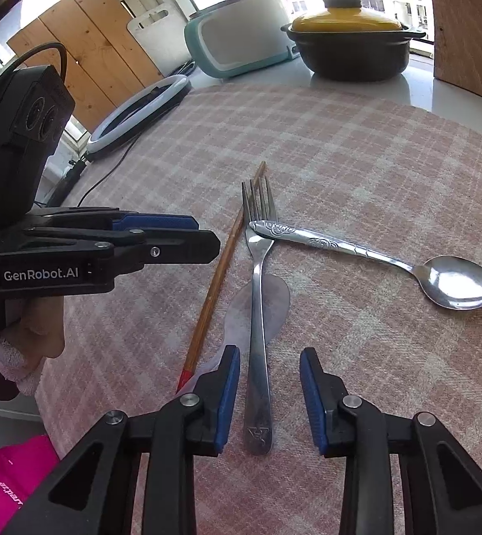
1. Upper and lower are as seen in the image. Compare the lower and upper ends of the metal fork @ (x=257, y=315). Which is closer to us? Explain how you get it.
Ends: upper (x=258, y=176); lower (x=258, y=454)
Axis, lower to upper (right, down, forward): (0.03, -0.88, 0.46)
Result: the lower end
